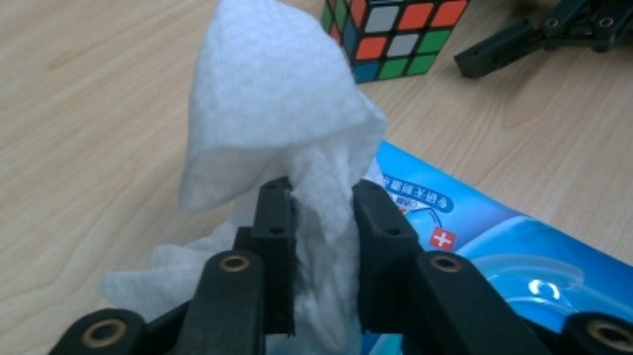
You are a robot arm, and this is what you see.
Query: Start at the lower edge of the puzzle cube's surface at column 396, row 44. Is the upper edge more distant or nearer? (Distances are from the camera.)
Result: Nearer.
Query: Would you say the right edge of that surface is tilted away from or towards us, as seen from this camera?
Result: Away.
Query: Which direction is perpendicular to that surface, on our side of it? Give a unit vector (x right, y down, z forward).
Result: (0.23, 0.88, -0.42)
